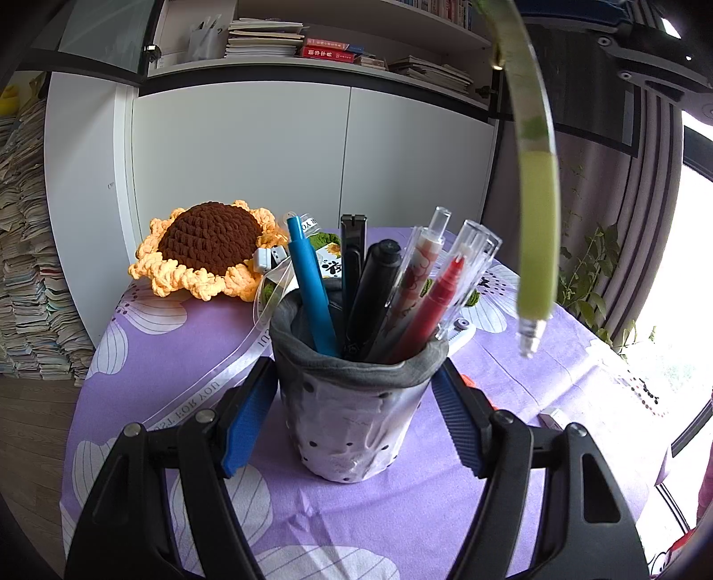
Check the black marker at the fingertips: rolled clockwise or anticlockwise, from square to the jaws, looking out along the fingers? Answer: Clockwise.
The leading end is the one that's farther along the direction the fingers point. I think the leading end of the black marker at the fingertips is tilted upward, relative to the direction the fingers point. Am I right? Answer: Nope.
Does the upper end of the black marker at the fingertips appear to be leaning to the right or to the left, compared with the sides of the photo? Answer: Right.
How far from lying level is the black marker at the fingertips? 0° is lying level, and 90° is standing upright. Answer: 82 deg.
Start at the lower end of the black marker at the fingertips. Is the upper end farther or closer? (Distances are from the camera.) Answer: Closer.
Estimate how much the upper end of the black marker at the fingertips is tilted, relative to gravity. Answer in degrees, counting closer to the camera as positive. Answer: 0
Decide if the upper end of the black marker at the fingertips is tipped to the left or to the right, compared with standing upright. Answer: Right.
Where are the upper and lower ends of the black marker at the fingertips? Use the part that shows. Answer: (390, 239) and (351, 360)
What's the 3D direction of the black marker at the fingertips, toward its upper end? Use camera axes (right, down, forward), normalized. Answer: x=0.24, y=-0.83, z=-0.51
